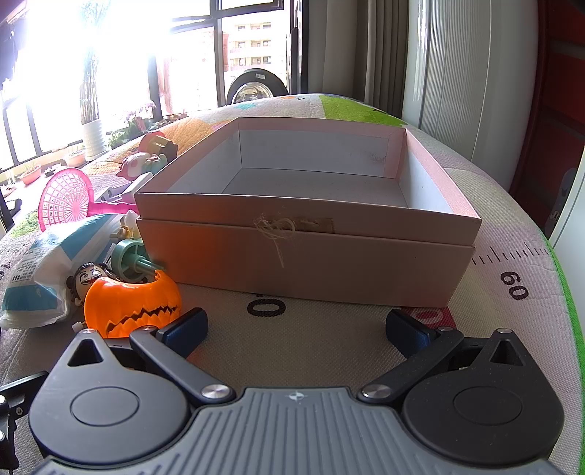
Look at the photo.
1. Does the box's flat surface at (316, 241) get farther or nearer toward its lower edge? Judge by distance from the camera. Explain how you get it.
Normal (right, down, forward): [-0.15, 0.56, -0.81]
Result: farther
